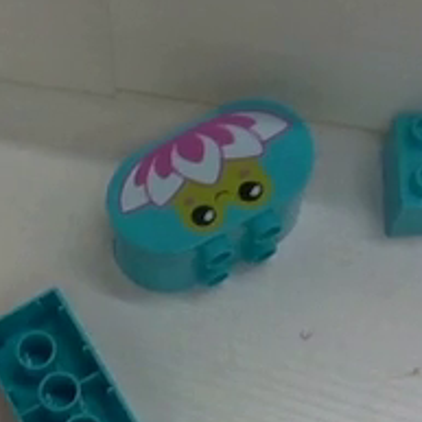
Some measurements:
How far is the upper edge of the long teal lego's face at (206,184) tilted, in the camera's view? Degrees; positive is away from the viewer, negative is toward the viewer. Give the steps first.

Normal (right, down, forward): x=0.03, y=-0.45, z=-0.89
Result: 28

